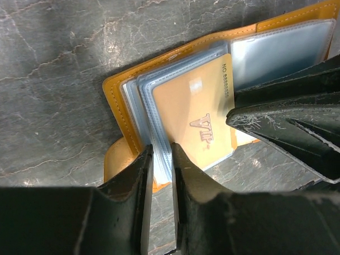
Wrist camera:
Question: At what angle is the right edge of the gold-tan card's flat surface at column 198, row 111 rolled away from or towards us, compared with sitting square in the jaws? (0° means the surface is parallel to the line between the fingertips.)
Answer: away by 24 degrees

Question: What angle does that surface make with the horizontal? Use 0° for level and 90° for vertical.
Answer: 3 degrees

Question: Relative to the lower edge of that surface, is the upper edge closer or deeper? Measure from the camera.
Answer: closer

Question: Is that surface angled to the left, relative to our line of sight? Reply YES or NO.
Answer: NO

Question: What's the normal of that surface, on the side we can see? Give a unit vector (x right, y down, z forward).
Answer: (0.42, 0.47, -0.77)

